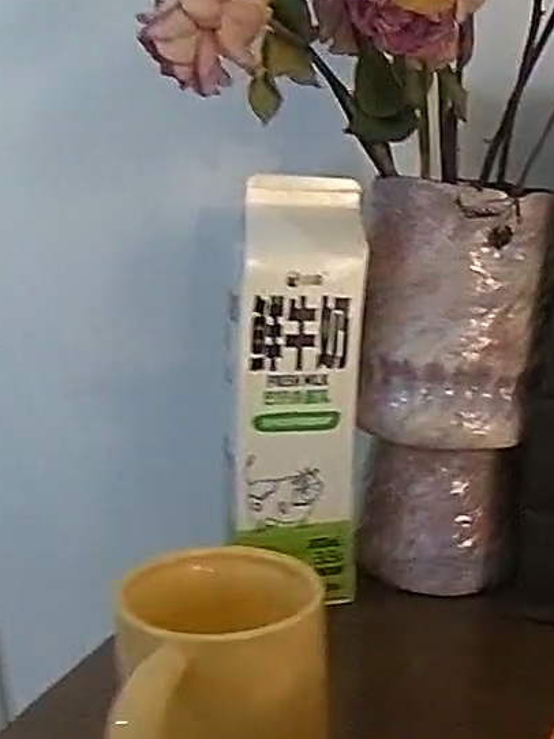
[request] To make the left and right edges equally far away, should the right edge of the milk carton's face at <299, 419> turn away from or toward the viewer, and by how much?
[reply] Turn it toward the viewer by 12°.
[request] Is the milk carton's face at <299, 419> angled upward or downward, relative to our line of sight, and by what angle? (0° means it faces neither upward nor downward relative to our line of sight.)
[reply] Downward by 13°.
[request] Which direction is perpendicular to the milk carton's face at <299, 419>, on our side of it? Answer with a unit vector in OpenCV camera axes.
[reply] x=0.17, y=0.18, z=-0.97
